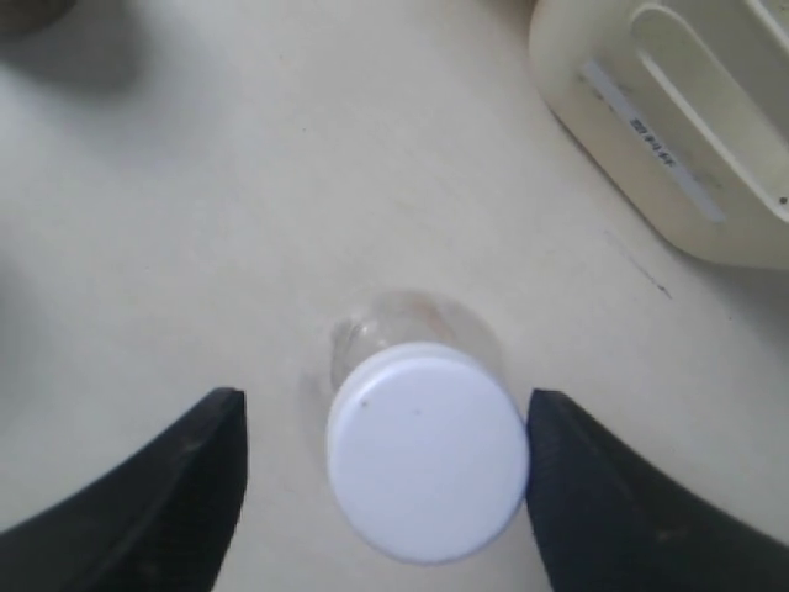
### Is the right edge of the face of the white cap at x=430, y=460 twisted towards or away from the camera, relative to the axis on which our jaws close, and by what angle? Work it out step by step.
Normal (right, down, forward): (0.03, 0.00, -1.00)
Line between the fingertips: (1.00, 0.02, 0.02)
Result: 0°

